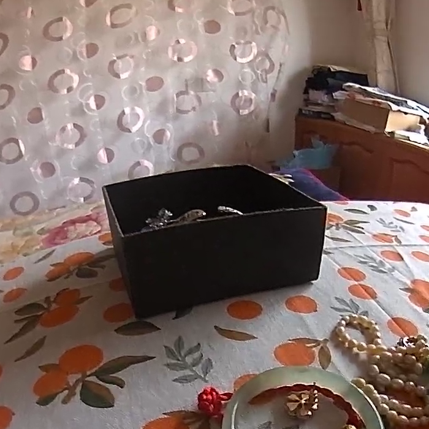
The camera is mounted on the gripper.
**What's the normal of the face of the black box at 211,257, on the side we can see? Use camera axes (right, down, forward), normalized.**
(0.32, 0.34, -0.89)

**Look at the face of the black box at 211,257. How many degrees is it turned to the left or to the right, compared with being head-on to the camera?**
21° right

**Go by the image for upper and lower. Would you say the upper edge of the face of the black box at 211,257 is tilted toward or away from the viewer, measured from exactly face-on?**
Toward

